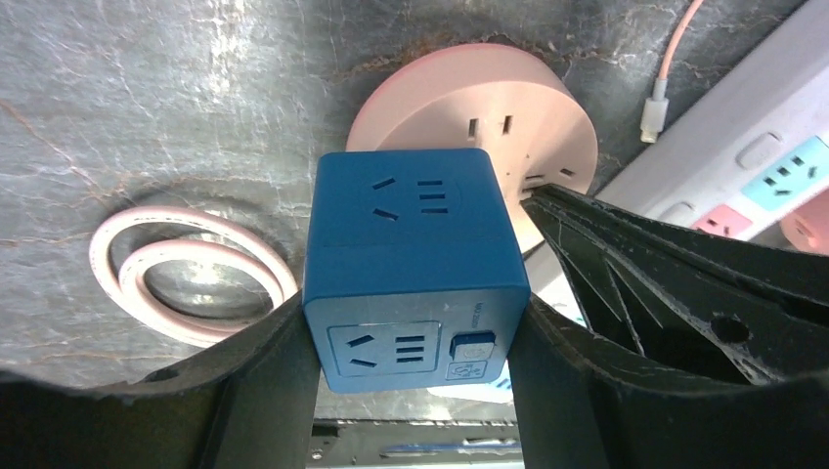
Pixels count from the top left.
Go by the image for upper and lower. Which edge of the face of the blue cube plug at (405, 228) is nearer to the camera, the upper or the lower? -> lower
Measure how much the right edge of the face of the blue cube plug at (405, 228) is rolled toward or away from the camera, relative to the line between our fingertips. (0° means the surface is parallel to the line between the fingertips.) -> 2 degrees away
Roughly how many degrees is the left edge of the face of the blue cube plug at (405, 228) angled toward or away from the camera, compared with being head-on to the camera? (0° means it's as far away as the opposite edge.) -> 0 degrees
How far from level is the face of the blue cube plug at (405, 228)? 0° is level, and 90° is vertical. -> 87 degrees
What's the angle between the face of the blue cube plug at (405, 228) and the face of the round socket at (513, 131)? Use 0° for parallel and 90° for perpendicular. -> 88 degrees
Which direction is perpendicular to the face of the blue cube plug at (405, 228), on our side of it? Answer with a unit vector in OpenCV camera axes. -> x=0.02, y=-0.67, z=-0.75
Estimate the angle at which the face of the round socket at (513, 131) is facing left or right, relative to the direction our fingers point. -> 11 degrees right
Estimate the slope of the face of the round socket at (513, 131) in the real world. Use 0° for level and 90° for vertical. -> 4 degrees
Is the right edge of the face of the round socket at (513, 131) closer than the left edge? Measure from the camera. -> no
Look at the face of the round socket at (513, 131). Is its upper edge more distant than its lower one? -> no
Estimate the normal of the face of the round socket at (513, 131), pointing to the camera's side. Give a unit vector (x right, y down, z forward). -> x=0.19, y=0.71, z=-0.68
